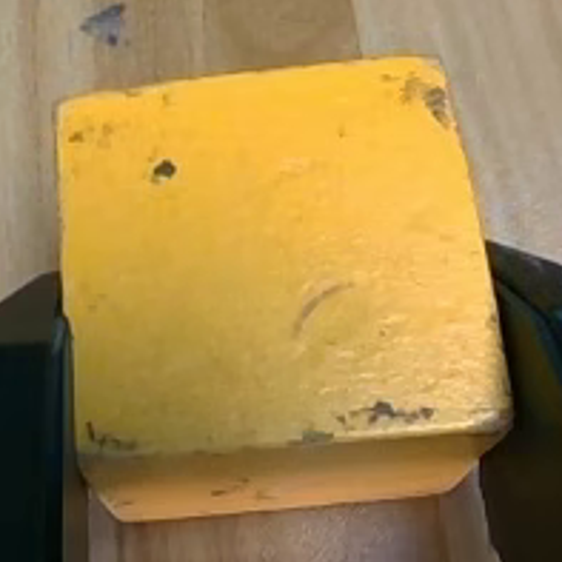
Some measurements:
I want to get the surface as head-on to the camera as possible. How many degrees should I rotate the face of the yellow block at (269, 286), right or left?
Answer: turn it right by 1°
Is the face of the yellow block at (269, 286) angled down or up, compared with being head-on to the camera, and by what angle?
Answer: up by 22°
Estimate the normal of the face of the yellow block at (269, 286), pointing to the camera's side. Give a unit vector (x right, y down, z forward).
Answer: x=-0.01, y=-0.38, z=-0.93
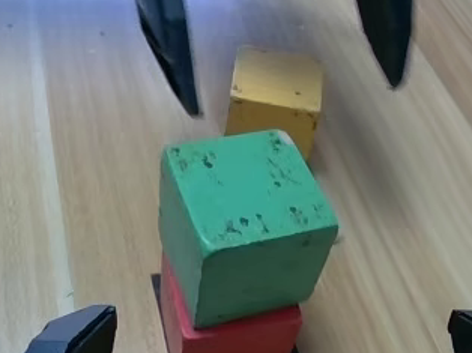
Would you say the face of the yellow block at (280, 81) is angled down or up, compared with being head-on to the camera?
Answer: up
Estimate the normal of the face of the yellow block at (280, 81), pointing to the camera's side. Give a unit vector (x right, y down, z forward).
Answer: x=0.13, y=-0.71, z=-0.69
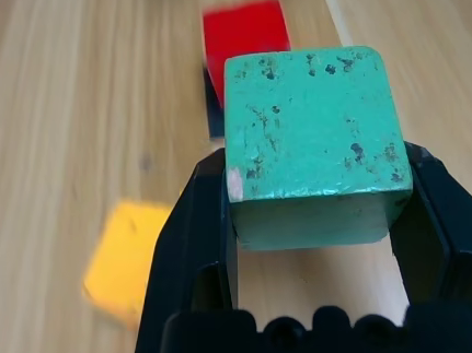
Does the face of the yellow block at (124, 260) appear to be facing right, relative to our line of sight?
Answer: no
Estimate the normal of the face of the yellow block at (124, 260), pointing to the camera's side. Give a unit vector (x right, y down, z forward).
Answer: x=-0.18, y=-0.49, z=-0.86
